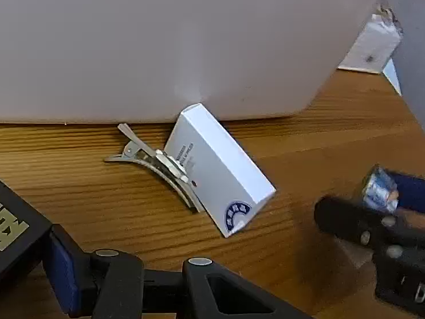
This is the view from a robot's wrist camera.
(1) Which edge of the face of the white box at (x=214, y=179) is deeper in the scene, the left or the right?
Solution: left
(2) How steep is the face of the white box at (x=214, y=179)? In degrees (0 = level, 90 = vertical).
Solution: 85 degrees
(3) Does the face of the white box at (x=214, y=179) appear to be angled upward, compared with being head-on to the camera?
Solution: nope
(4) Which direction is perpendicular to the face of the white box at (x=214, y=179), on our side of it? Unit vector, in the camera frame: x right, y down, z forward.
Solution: (-0.61, 0.28, -0.74)
